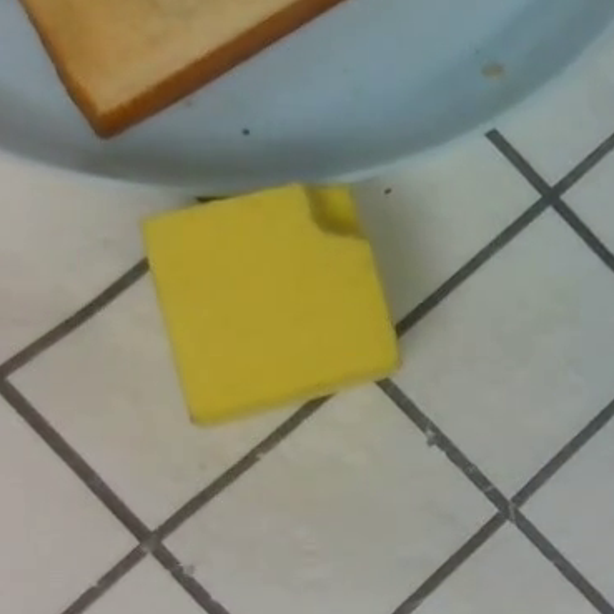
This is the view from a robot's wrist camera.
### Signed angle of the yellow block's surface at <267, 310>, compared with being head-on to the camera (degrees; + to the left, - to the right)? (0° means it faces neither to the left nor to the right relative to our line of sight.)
1

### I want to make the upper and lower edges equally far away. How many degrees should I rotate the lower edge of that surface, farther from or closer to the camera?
turn it farther from the camera by 6 degrees

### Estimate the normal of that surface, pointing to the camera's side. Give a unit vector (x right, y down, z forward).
[0.00, -0.11, -0.99]

